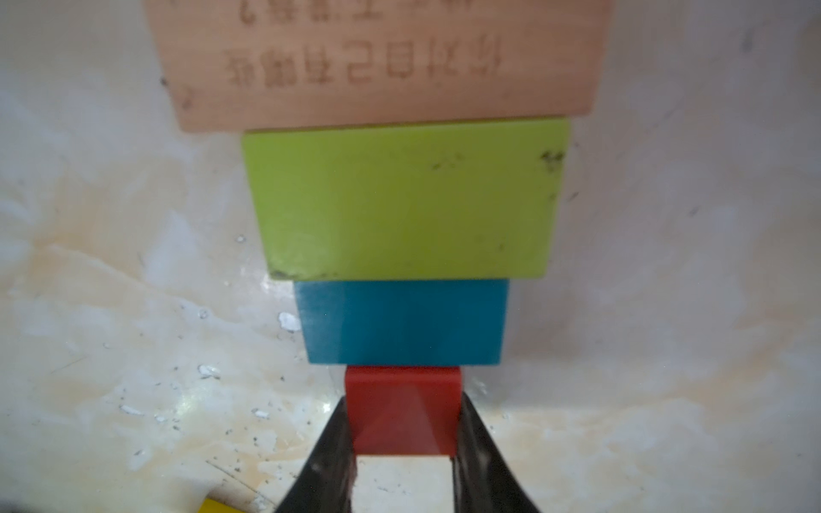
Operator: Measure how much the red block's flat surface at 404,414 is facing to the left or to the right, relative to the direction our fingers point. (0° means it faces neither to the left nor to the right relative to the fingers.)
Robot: to the left by 2 degrees
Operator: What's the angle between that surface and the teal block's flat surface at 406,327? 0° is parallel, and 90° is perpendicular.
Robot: 2 degrees
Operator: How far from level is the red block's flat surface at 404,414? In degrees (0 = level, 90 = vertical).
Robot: 2 degrees
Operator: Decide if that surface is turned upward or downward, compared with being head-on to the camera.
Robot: downward
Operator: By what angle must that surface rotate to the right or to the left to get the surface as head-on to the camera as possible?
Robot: turn it to the right by 3 degrees
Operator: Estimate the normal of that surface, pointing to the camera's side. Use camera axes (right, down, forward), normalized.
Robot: (-0.01, 0.39, -0.92)
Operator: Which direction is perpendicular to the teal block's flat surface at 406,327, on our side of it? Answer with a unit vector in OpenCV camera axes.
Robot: (-0.03, 0.42, -0.91)
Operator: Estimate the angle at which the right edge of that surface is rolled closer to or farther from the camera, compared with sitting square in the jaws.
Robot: closer to the camera by 3 degrees
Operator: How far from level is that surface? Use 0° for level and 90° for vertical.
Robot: 1 degree
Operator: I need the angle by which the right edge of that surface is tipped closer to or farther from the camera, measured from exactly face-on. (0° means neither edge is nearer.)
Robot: closer to the camera by 3 degrees
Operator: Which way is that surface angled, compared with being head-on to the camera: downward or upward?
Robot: downward
